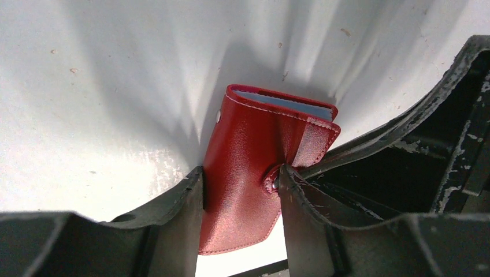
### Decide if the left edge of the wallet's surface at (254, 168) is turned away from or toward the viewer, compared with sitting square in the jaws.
Toward

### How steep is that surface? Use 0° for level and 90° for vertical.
6 degrees

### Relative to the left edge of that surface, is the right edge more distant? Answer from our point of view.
Yep

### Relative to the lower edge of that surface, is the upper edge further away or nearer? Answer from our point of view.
Nearer

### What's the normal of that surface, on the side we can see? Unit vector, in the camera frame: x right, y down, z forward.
(0.32, 0.54, -0.78)

